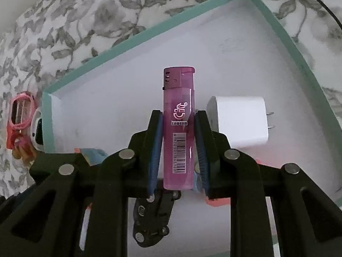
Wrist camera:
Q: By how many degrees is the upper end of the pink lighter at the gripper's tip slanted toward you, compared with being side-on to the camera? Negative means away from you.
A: 7
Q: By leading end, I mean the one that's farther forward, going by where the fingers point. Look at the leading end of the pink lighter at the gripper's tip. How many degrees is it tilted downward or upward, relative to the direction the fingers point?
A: Upward by 63°
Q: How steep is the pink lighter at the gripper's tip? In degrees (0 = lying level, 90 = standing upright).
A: 13°
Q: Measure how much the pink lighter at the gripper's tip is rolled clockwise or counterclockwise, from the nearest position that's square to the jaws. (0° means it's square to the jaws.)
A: 0°
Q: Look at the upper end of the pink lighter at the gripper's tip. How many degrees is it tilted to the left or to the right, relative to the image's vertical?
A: 0°
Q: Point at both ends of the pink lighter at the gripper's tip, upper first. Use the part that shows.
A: (179, 66) and (179, 190)
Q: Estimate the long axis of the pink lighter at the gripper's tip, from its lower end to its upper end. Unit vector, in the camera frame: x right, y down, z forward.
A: x=0.01, y=-0.99, z=-0.11
